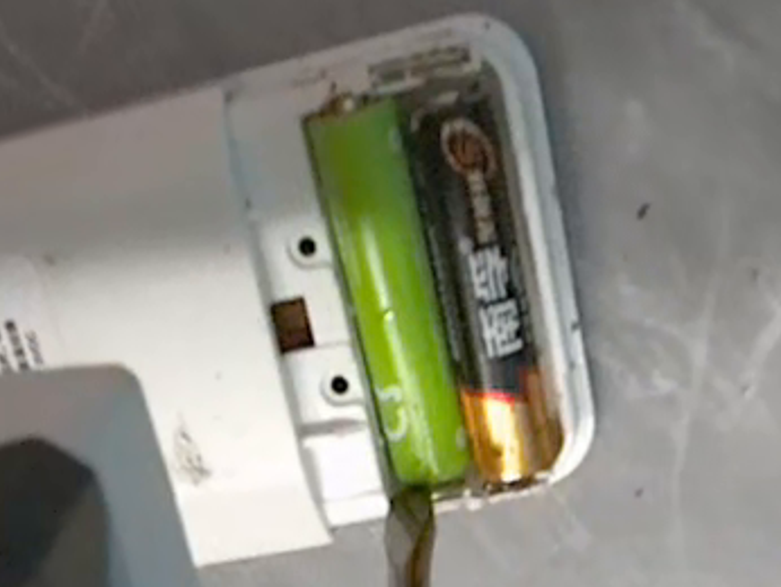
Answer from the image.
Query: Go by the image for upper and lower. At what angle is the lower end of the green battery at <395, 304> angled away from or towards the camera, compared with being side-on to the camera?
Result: 7 deg away
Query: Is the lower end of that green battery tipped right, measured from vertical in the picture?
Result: Yep
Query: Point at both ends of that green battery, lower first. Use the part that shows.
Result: <440, 493> and <348, 104>
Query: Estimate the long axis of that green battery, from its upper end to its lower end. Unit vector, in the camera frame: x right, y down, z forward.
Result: x=0.25, y=0.96, z=0.12
